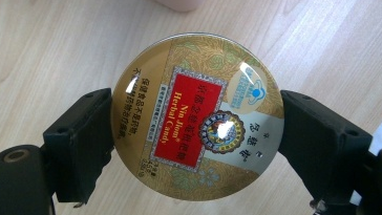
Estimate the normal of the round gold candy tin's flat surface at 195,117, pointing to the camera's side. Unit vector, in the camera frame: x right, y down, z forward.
[0.01, 0.23, -0.97]

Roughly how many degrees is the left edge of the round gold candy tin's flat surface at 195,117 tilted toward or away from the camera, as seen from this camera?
1 deg toward the camera.

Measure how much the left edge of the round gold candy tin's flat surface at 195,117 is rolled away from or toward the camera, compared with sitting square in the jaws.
4 deg away from the camera.

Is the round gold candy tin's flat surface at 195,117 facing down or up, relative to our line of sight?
Down.

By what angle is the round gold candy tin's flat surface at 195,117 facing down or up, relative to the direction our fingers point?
7 deg up.

